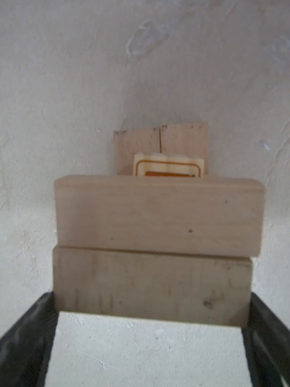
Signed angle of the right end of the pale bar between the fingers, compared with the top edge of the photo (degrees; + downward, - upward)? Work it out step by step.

Ends: right [254, 297]; left [46, 278]
Result: 5

